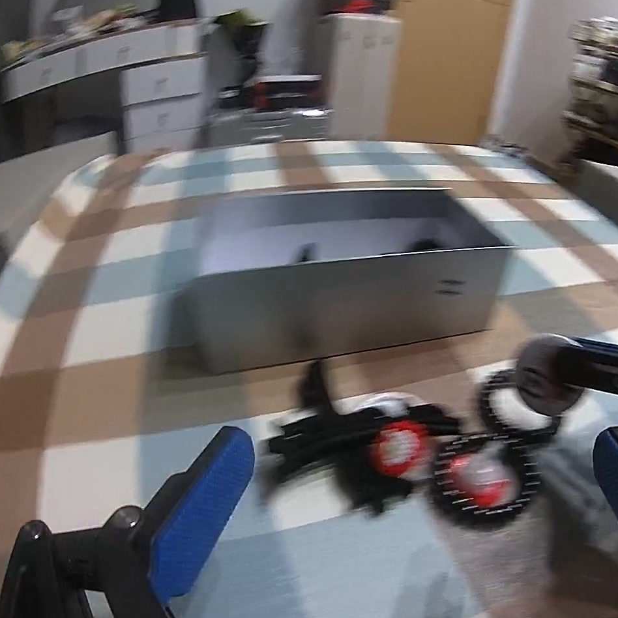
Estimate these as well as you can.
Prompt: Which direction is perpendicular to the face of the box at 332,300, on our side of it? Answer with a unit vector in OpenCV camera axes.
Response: (0.18, 0.59, -0.79)

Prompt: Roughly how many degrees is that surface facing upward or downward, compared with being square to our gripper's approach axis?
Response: 26 degrees down

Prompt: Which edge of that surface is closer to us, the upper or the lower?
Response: Upper

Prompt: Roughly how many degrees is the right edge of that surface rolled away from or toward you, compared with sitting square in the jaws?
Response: 23 degrees away

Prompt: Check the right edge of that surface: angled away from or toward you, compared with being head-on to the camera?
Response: Away

